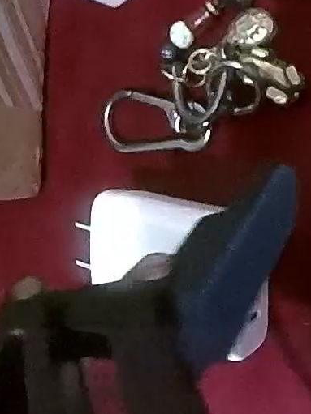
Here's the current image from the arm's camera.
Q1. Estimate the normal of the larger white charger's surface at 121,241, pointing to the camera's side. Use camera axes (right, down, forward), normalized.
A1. [-0.56, 0.02, -0.83]

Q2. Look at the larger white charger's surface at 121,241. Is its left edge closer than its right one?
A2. no

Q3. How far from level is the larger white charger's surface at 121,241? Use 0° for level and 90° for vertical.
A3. 7 deg

